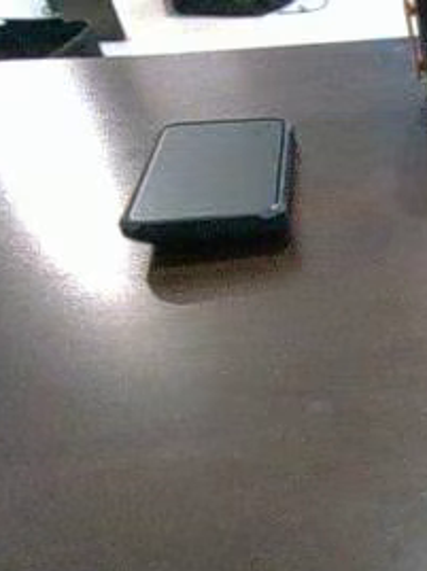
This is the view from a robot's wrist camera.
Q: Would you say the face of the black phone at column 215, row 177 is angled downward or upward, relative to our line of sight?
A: upward
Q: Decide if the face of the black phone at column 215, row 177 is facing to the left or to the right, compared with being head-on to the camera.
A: to the left
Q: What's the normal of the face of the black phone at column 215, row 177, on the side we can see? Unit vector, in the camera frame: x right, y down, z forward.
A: x=-0.25, y=-0.87, z=-0.42
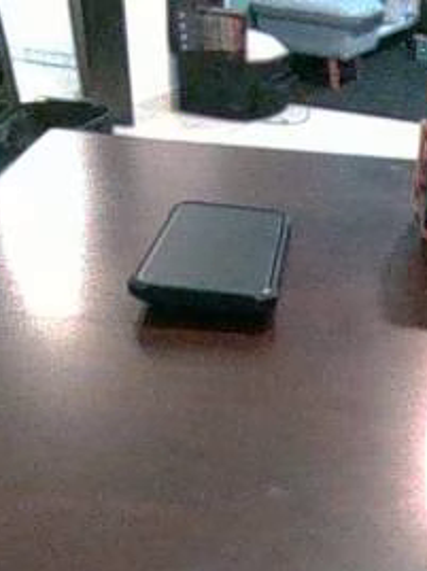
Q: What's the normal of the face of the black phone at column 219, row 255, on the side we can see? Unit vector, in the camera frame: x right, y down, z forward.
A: x=0.01, y=-0.93, z=-0.36
